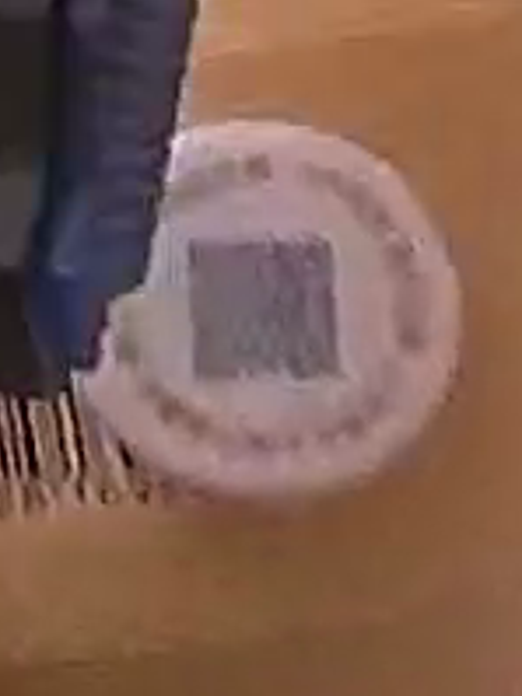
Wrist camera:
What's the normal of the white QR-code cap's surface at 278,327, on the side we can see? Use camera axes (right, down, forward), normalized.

[0.04, 0.05, -1.00]

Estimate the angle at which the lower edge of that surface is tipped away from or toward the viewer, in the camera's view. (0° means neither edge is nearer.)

2 degrees away from the viewer.

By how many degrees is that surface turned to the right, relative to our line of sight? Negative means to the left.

3

